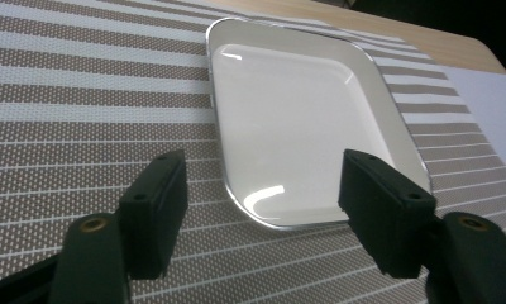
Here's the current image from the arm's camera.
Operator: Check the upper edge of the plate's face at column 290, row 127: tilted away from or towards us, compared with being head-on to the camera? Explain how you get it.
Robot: Normal (right, down, forward): (0.38, -0.44, -0.81)
Result: Away
